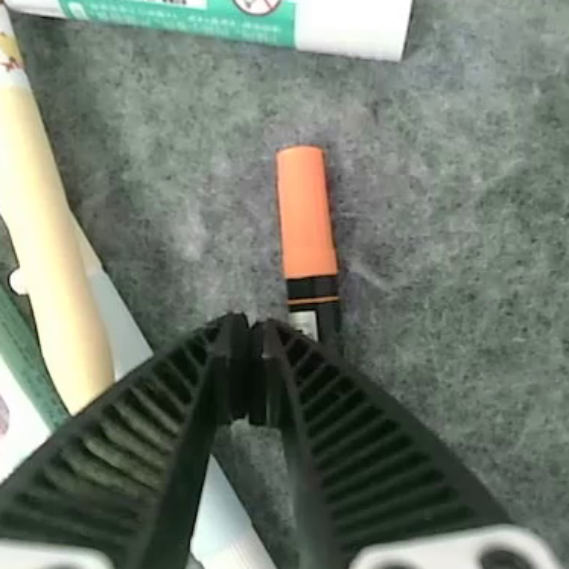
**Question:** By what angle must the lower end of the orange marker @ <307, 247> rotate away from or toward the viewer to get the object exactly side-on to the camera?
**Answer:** turn it 6 degrees toward the viewer

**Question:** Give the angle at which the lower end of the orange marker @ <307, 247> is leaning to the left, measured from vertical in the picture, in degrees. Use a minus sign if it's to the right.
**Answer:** -6

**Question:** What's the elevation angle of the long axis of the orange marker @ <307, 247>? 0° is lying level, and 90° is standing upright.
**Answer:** 11 degrees

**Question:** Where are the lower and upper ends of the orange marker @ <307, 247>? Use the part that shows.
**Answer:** <317, 348> and <297, 147>

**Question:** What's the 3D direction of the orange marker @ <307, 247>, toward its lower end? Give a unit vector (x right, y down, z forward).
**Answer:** (0.10, 0.98, 0.15)

